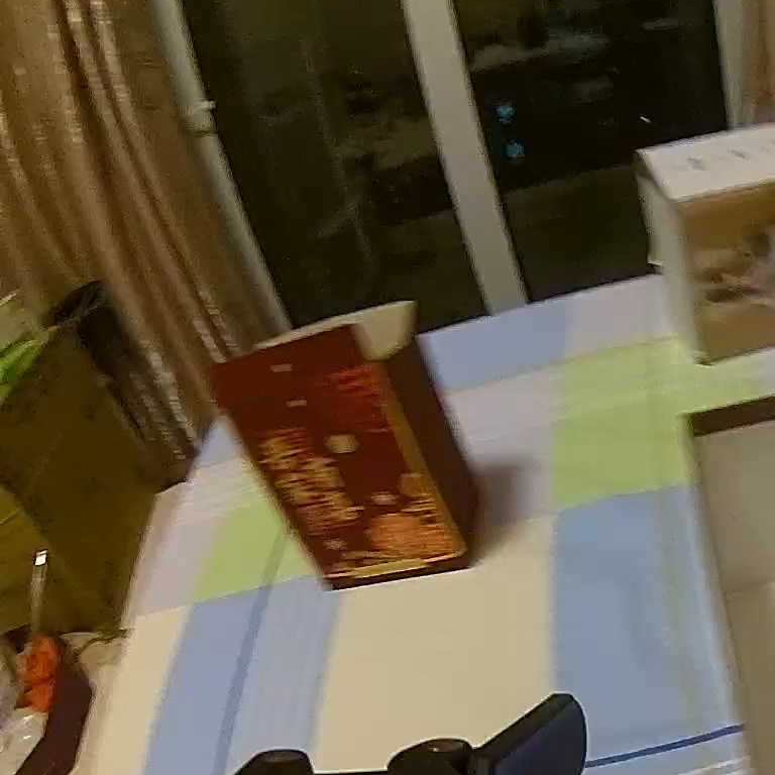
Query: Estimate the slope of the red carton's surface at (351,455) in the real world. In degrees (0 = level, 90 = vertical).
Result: 89°
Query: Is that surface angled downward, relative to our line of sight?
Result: yes
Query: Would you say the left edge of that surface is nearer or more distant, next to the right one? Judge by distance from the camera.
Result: more distant
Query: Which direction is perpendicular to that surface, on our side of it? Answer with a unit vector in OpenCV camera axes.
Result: (-0.25, 0.54, -0.80)
